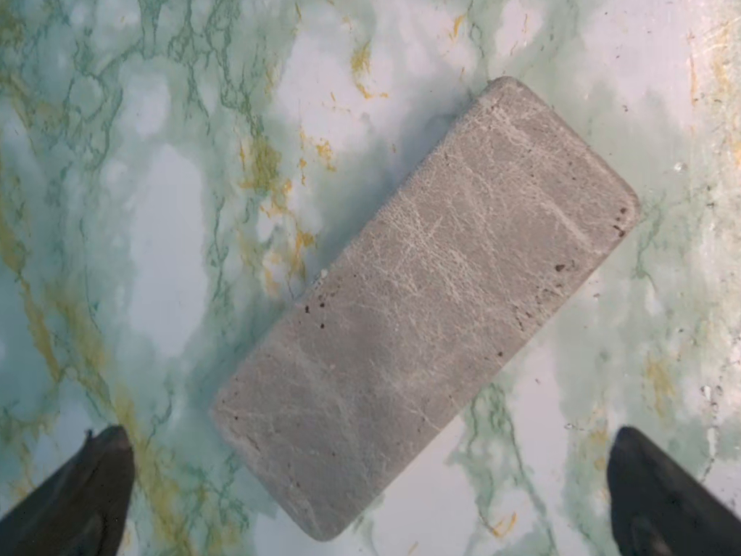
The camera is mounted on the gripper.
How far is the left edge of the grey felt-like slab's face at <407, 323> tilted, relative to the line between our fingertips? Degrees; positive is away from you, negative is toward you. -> 8
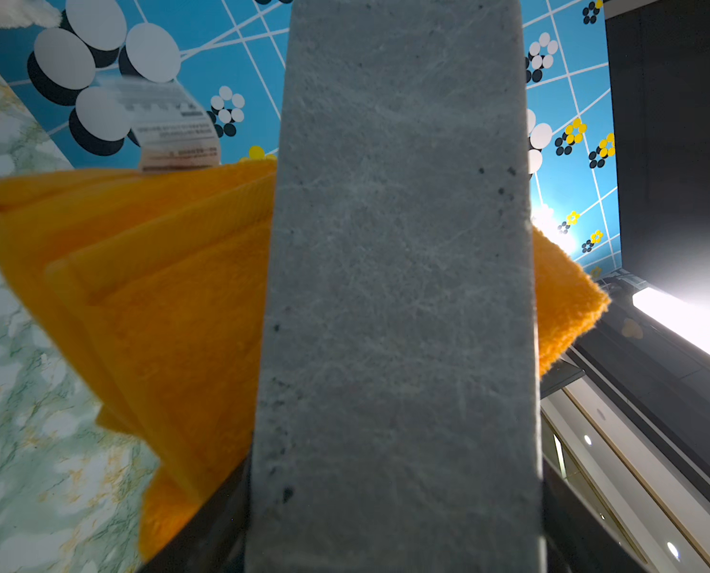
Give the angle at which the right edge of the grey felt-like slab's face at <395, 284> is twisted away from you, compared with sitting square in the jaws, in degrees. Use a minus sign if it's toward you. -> -1
